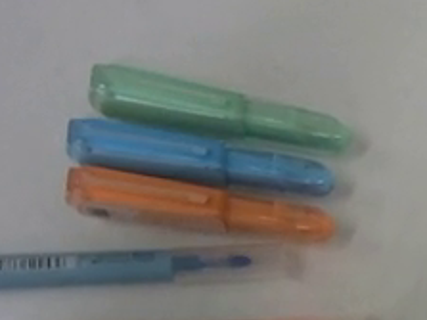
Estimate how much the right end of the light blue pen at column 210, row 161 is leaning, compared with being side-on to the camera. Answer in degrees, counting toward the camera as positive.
-2
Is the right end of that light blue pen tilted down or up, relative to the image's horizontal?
Down.
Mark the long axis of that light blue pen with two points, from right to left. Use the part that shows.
column 334, row 182 and column 67, row 137
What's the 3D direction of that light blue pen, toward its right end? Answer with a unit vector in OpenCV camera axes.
(0.99, 0.13, 0.03)
